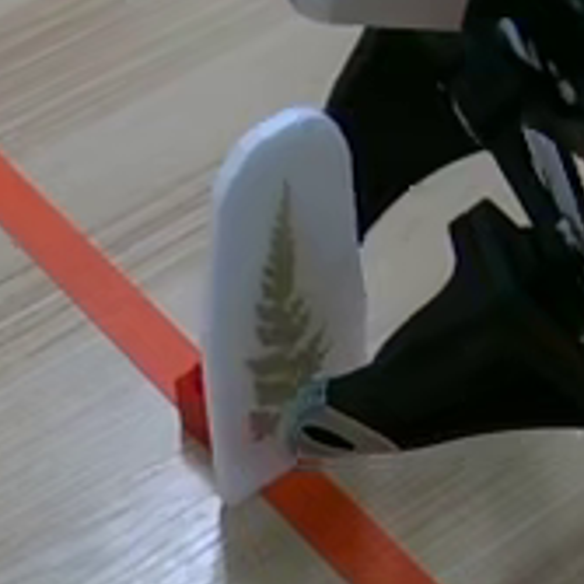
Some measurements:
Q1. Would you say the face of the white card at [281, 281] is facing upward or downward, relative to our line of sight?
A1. Down

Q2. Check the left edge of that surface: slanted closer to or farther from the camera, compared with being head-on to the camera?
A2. Closer

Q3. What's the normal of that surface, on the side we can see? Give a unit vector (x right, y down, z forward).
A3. (0.56, 0.46, -0.68)

